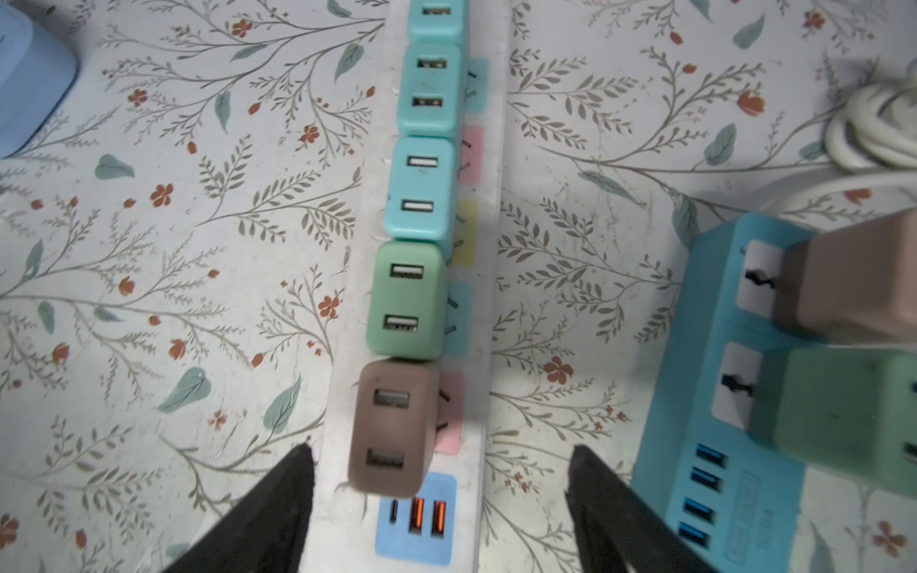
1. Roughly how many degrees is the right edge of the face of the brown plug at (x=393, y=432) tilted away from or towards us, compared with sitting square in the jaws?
towards us by 3 deg
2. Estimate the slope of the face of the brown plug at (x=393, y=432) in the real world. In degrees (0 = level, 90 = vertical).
3 deg
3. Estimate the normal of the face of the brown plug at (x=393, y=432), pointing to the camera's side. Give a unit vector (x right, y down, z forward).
(0.01, -0.14, -0.99)
